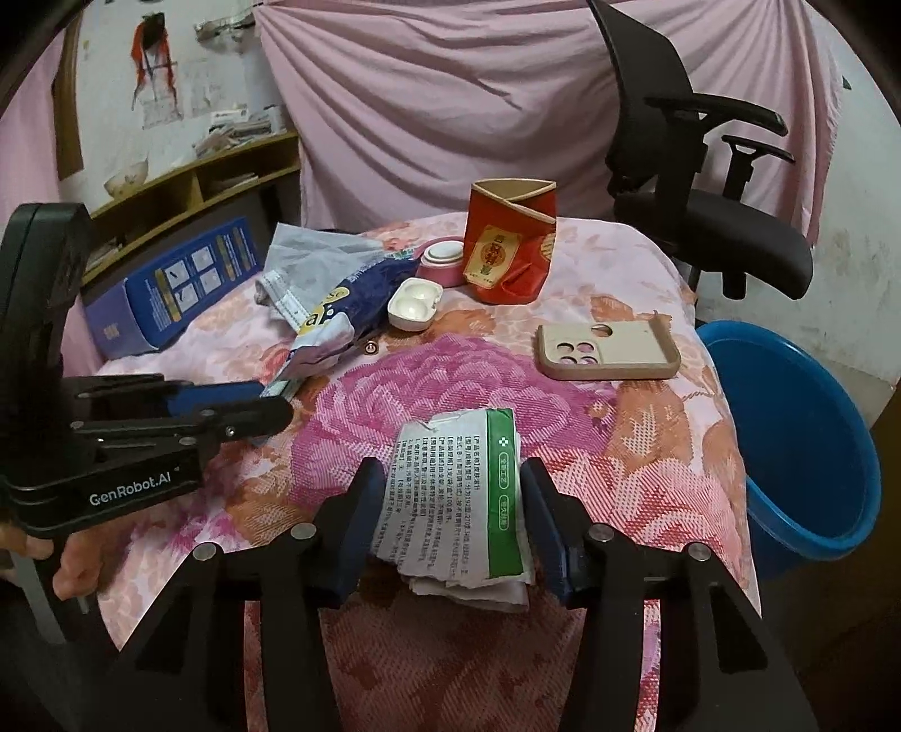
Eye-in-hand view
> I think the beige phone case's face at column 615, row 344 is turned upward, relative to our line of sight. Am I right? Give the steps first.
Normal (right, down, forward): x=-0.18, y=-0.78, z=-0.60
Result: yes
